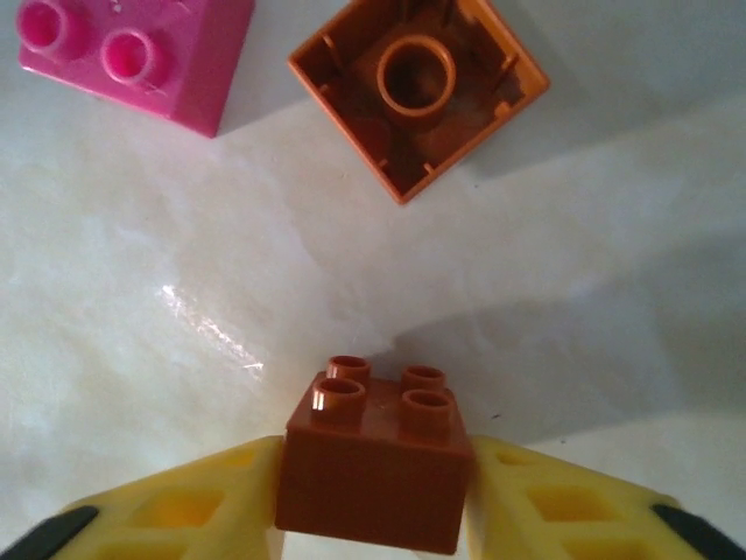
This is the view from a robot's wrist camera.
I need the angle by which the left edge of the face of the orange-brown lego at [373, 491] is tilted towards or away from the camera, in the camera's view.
5 degrees away from the camera

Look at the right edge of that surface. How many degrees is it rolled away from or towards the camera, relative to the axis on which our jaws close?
4 degrees towards the camera

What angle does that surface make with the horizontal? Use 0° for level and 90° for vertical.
2 degrees

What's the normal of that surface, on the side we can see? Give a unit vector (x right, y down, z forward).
[-0.07, 0.07, -0.99]

